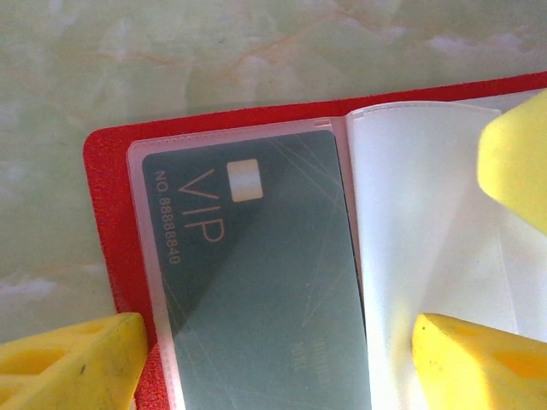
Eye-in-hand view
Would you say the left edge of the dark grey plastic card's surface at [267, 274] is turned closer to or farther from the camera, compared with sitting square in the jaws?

closer

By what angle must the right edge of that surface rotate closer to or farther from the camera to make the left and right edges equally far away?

turn it 6° closer to the camera

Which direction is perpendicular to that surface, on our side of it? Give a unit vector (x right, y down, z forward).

(0.12, -0.01, -0.99)

